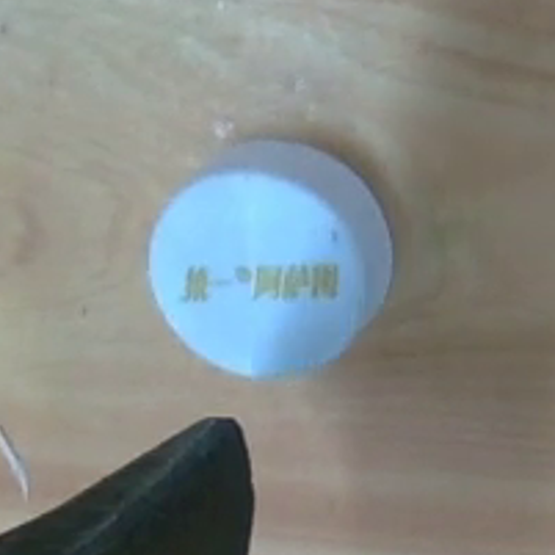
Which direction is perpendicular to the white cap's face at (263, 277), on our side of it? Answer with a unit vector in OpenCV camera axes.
[-0.28, 0.32, -0.91]
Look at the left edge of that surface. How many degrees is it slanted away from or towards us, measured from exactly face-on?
Away from us by 18 degrees
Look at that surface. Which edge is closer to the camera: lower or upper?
The upper edge
